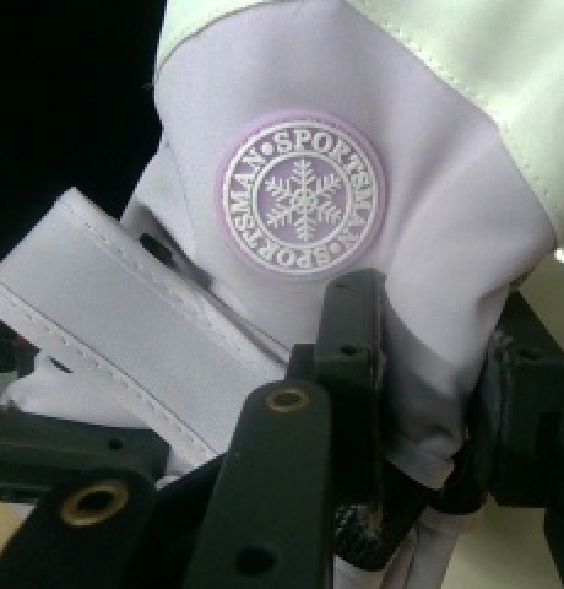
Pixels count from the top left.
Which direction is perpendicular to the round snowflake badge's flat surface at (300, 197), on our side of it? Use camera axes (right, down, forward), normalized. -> x=-0.24, y=0.42, z=-0.87
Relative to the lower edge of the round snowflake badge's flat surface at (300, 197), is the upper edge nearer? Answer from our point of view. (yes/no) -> yes
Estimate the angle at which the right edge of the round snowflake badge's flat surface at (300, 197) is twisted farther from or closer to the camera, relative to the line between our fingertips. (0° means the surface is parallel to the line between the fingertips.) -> 6 deg closer
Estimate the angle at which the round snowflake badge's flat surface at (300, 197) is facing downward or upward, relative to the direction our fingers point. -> 7 deg down
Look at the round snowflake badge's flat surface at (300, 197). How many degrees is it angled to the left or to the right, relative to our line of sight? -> 13 deg left
